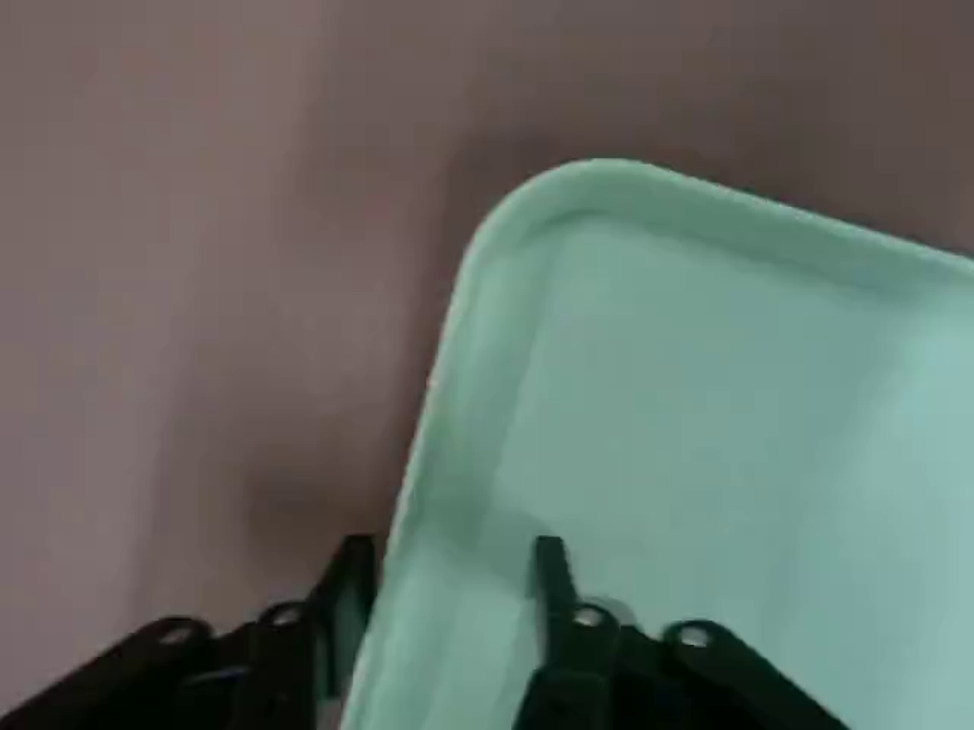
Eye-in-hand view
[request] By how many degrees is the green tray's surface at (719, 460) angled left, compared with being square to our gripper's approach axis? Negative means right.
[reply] -2
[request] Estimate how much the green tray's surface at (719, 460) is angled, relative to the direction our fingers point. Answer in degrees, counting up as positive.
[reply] 0
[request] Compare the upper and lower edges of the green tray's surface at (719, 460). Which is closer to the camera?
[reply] The upper edge
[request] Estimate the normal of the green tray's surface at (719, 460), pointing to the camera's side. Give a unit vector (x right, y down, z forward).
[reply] [0.01, 0.12, -0.99]
